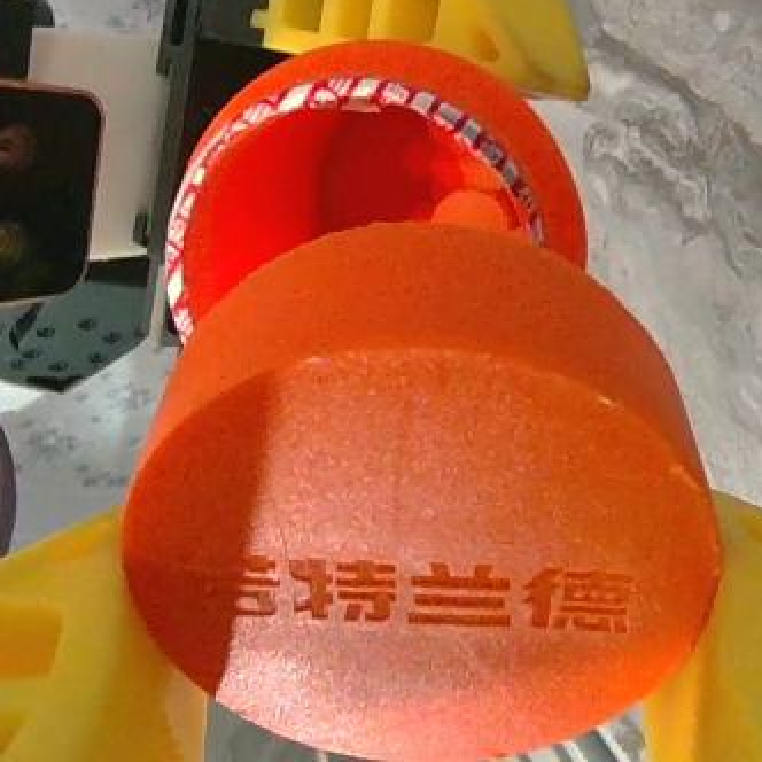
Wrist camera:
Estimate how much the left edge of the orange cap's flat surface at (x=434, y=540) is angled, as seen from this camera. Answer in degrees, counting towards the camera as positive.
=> 0
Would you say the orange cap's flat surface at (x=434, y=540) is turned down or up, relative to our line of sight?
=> down
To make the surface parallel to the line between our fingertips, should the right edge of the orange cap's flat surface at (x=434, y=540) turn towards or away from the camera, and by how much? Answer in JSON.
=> {"turn": "away", "degrees": 2}
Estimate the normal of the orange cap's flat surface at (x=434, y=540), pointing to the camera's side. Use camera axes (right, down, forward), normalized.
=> [-0.05, 0.55, -0.83]
